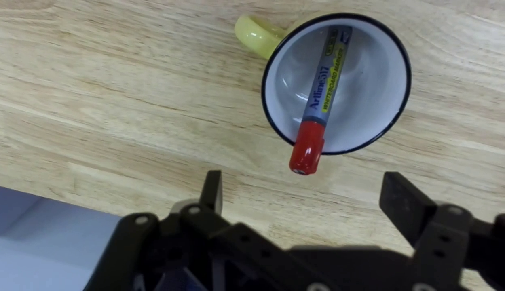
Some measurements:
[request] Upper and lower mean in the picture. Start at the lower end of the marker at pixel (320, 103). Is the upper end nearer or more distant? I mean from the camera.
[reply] more distant
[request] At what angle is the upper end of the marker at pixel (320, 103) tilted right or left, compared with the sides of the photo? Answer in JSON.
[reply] {"direction": "right", "degrees": 16}
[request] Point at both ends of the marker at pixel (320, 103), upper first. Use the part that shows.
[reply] (341, 25) and (300, 174)
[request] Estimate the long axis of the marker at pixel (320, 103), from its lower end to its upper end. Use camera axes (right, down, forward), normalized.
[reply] [0.30, -0.90, 0.30]
